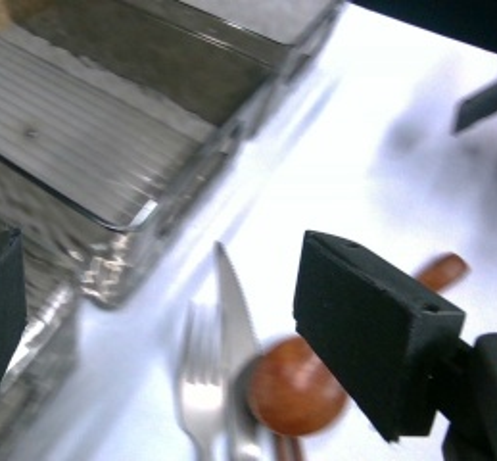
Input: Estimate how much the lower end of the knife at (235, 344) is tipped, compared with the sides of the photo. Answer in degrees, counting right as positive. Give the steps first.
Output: Ends: lower (243, 460); upper (227, 242)
Result: 4
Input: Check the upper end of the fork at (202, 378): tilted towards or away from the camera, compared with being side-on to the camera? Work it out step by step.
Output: Ends: upper (202, 306); lower (201, 459)
Axis, lower to upper (right, down, forward): (-0.06, -0.79, 0.61)
Result: Away from the camera.
